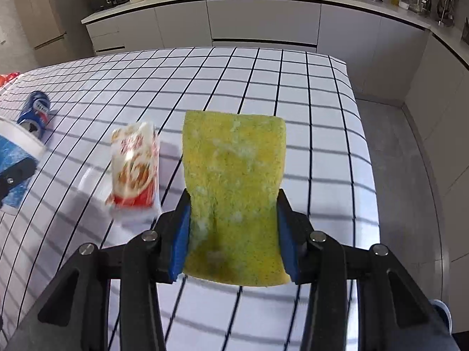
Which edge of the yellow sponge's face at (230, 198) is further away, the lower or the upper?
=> Upper
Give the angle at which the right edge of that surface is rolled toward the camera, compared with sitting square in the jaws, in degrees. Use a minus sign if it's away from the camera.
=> 7
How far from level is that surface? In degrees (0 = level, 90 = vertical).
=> 17°
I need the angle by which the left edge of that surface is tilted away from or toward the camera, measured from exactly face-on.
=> 7° away
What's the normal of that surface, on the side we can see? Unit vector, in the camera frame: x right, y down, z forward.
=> [-0.11, -0.26, -0.96]
